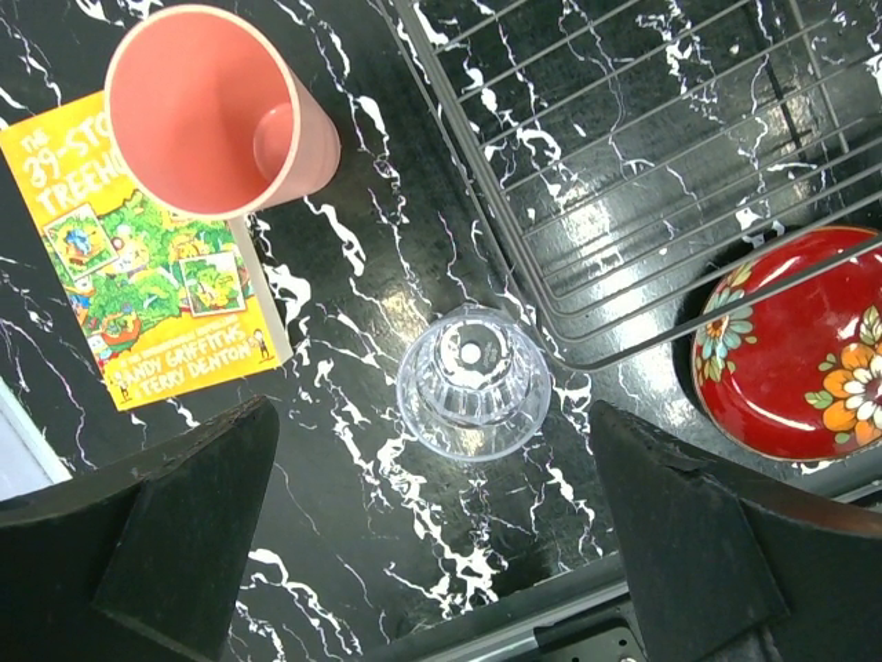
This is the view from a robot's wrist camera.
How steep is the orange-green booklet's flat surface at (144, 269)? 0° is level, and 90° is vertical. 1°
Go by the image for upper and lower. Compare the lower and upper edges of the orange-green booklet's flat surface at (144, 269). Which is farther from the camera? Lower
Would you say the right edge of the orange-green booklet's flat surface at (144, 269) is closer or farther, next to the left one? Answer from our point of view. Closer
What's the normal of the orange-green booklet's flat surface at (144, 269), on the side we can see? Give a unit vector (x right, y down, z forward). x=-0.08, y=0.22, z=-0.97
